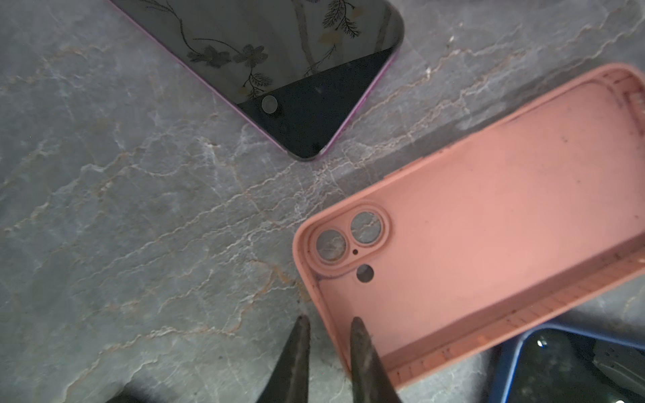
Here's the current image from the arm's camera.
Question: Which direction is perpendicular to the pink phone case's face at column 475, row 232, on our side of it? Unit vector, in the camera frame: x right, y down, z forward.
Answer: x=-0.10, y=0.02, z=-0.99

